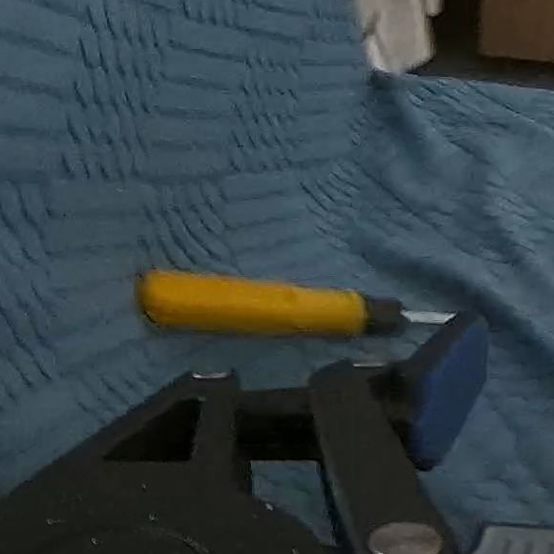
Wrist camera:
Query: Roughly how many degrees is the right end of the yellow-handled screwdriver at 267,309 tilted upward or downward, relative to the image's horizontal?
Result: Downward by 5 degrees.
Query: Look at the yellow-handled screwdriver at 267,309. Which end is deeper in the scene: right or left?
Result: The right end.
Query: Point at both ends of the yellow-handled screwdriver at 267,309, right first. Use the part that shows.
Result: 400,319 and 135,295
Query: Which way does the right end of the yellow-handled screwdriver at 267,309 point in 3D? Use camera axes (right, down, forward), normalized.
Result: x=0.96, y=0.09, z=0.27
